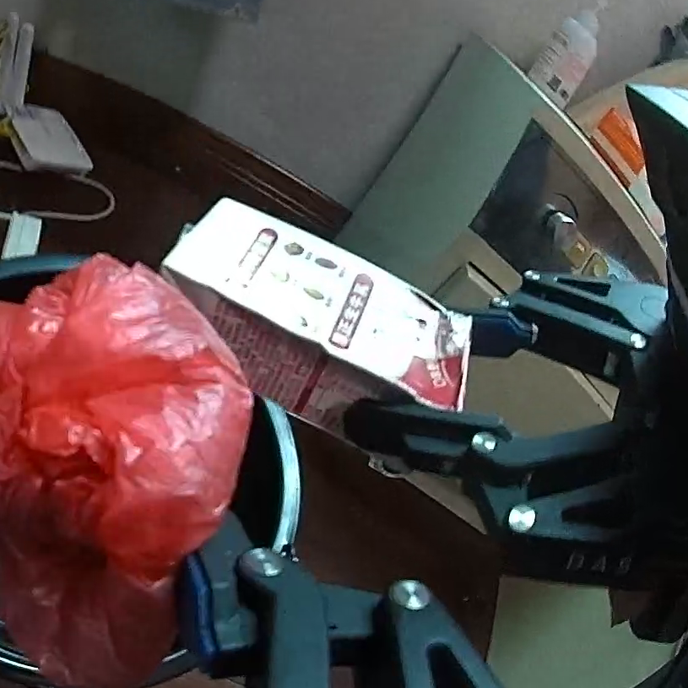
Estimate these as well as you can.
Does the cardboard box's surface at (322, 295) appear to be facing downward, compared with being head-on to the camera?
no
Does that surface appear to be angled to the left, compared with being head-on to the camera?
no
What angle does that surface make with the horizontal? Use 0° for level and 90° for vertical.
14 degrees
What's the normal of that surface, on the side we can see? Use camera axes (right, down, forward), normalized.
[0.40, -0.61, -0.69]
